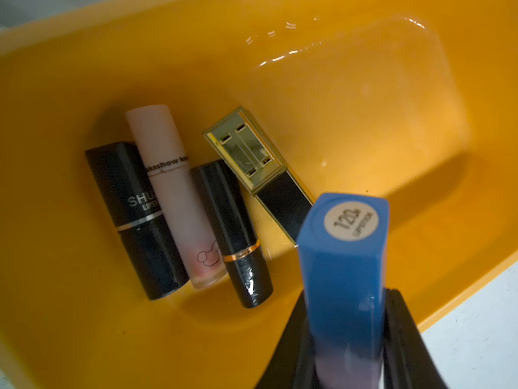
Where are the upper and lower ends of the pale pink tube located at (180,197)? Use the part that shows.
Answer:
(146,106) and (212,284)
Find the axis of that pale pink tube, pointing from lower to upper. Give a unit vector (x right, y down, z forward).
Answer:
[-0.32, -0.93, -0.18]
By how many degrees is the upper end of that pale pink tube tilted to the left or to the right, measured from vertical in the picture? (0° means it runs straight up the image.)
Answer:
Left by 20°
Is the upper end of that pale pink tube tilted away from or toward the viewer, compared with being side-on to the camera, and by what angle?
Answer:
Toward by 7°
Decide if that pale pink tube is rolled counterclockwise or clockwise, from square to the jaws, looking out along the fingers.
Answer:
CCW
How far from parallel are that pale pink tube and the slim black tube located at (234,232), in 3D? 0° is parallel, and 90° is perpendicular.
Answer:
1°
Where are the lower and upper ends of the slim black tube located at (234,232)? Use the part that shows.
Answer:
(258,305) and (210,162)
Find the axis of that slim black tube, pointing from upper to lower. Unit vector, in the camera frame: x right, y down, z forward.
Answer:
[0.31, 0.93, 0.17]
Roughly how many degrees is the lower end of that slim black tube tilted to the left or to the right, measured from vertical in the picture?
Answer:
Right by 19°
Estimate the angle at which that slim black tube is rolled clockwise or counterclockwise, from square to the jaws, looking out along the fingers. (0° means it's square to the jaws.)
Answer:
CCW by 15°
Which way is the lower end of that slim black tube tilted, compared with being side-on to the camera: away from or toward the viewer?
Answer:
Away
